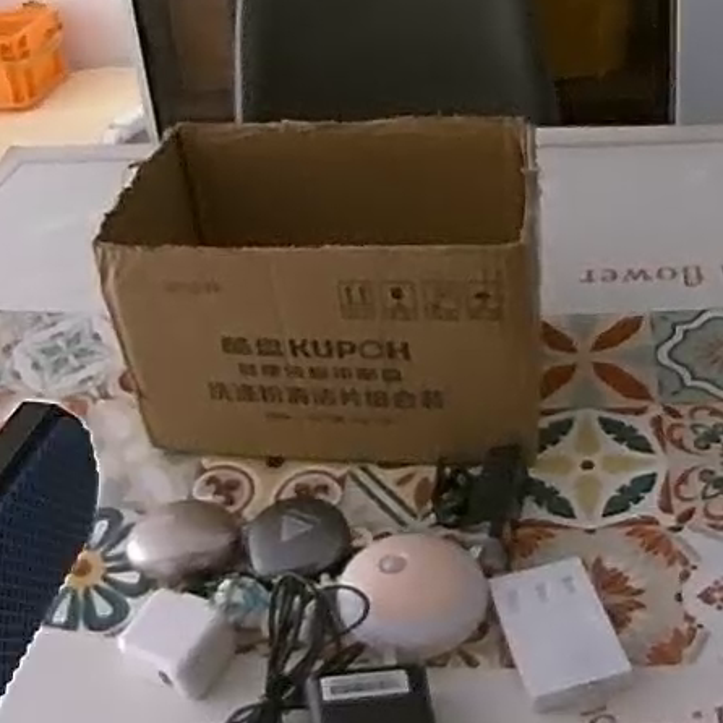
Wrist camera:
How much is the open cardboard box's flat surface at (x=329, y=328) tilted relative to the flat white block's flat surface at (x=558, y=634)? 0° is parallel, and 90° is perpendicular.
90°
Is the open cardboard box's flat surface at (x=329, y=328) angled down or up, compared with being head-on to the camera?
Down
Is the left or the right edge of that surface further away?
Left
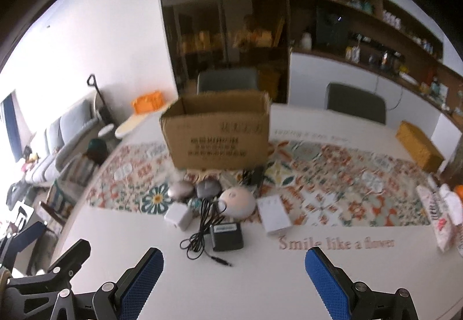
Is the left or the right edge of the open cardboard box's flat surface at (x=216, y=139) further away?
Left
